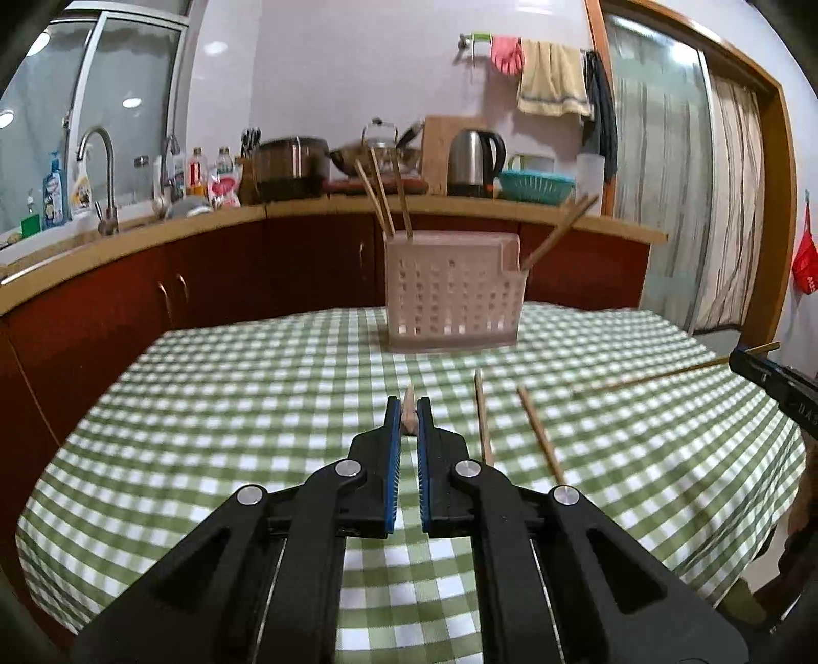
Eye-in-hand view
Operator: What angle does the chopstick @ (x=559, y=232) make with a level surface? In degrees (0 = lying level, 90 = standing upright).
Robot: 54 deg
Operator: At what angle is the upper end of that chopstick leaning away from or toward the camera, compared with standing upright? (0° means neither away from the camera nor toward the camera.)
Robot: 8 deg toward
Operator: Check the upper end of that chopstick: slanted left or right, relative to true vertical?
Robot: right
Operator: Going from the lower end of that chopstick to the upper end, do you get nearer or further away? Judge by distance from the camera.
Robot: nearer
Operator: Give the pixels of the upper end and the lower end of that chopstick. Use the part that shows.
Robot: (x=595, y=193) and (x=522, y=271)
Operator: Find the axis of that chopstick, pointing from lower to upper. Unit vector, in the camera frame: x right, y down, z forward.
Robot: [0.48, -0.57, -0.66]
